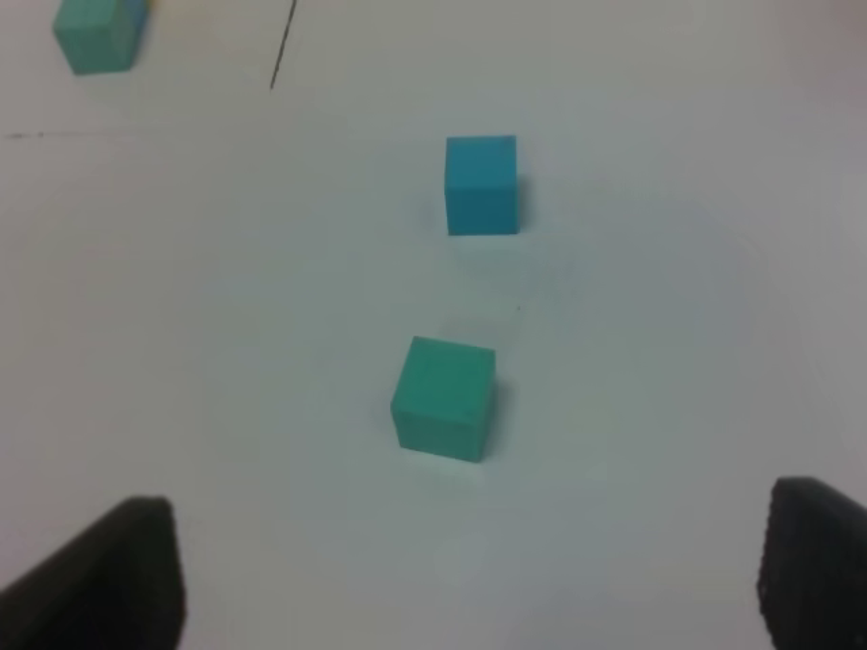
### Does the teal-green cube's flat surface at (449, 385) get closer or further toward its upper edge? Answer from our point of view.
Further

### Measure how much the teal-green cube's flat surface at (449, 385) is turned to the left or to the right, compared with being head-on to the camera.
Left by 4 deg

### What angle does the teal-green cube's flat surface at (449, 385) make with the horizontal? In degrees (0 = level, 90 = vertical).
5 deg

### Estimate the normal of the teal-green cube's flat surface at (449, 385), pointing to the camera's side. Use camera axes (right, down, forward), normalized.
[-0.08, -0.55, -0.83]

